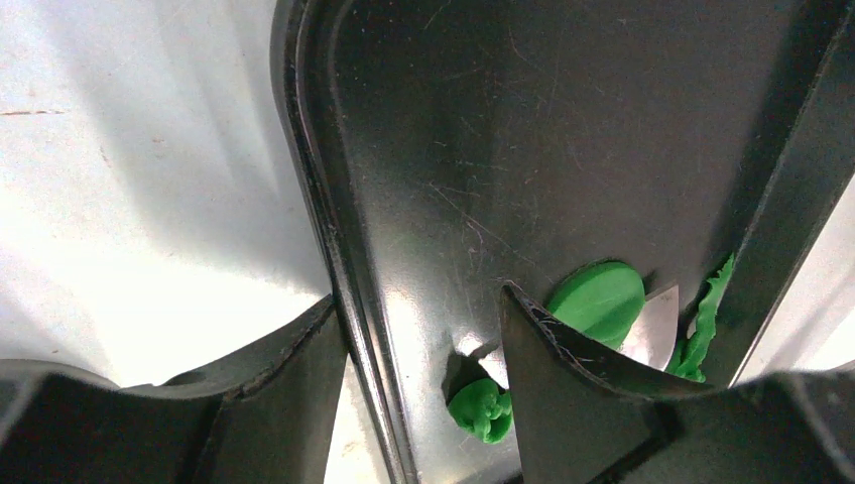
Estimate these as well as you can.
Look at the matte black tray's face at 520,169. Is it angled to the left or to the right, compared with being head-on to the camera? To the right
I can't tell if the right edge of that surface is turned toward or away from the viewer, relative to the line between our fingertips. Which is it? Away from the viewer
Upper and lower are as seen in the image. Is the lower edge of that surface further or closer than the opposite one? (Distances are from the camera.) Further
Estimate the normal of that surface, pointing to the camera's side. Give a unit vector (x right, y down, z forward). [0.41, 0.51, -0.76]
